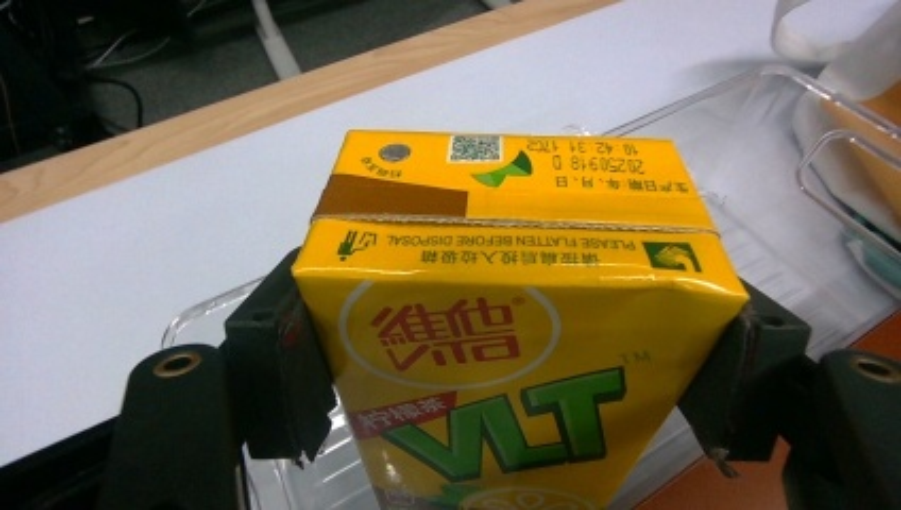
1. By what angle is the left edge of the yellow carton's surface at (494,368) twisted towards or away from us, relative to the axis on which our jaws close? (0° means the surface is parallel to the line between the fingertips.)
Away by 4 degrees
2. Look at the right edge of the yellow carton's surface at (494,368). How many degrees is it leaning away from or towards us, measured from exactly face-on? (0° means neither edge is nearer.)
0 degrees
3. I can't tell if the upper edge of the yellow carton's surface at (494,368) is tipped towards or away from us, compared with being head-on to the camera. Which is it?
Towards
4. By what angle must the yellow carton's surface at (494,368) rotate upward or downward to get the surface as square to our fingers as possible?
Turn it up by 20 degrees
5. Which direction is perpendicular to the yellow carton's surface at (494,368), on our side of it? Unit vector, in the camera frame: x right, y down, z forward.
[-0.06, 0.61, -0.79]
